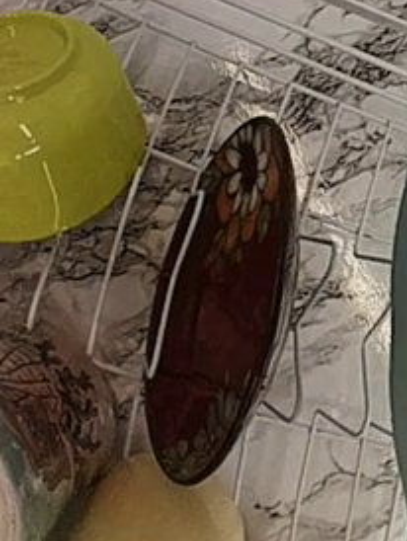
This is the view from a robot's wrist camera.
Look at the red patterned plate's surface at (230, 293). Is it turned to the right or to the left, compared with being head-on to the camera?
Left.
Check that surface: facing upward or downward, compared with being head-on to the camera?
Up.
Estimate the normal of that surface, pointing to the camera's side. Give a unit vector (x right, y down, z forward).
[-0.86, -0.30, -0.41]
